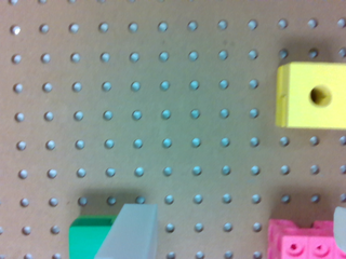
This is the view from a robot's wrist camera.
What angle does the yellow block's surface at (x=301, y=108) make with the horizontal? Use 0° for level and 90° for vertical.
1 degree
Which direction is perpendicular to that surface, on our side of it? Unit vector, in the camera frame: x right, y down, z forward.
(-0.02, 0.05, -1.00)
